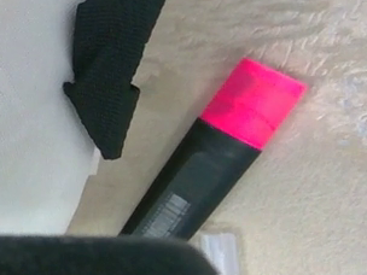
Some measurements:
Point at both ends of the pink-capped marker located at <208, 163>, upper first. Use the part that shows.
<278, 71> and <143, 248>

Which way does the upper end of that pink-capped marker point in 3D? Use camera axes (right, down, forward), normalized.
[0.54, -0.84, -0.10]

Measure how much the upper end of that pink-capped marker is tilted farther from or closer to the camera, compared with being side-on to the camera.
7° closer

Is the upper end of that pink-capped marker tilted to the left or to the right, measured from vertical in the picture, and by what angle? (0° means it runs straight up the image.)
37° right

